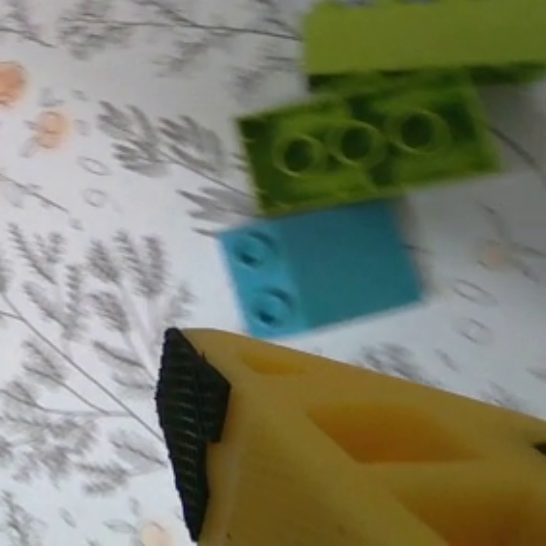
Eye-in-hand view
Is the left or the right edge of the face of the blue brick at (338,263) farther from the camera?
the right edge

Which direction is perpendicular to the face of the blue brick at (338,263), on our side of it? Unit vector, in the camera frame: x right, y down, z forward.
x=0.64, y=-0.12, z=-0.76

